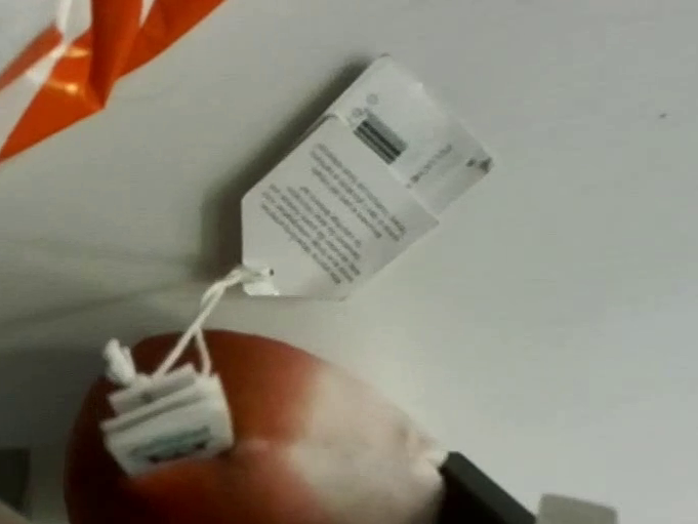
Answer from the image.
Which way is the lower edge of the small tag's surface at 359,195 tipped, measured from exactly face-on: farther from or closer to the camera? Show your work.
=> Normal (right, down, forward): (0.07, 0.32, -0.95)
Result: Farther from the camera
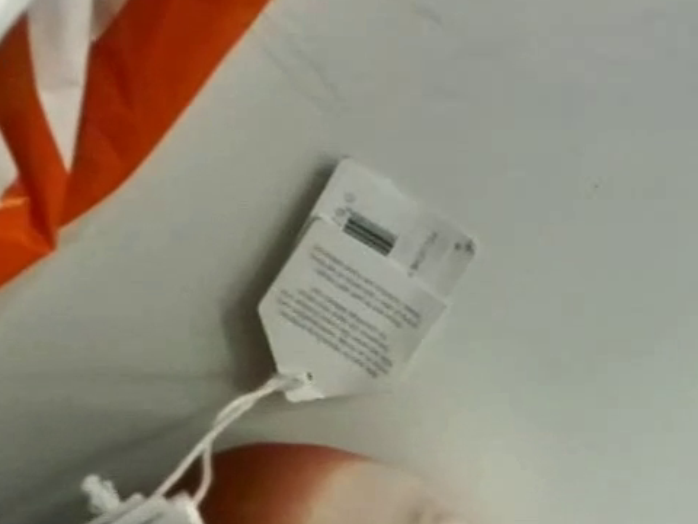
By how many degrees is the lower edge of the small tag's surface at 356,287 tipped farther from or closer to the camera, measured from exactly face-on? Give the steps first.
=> Normal (right, down, forward): (-0.22, 0.27, -0.94)
Result: 17 deg farther from the camera
